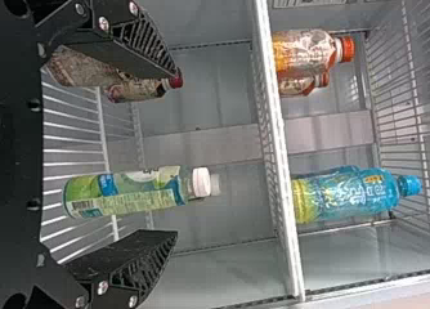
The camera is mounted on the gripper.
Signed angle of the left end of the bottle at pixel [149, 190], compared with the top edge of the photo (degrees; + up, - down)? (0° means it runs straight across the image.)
-7
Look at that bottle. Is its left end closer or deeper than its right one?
deeper
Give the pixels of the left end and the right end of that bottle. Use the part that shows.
[63, 201] and [218, 182]
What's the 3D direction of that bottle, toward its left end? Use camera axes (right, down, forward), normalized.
[-0.99, 0.11, 0.08]
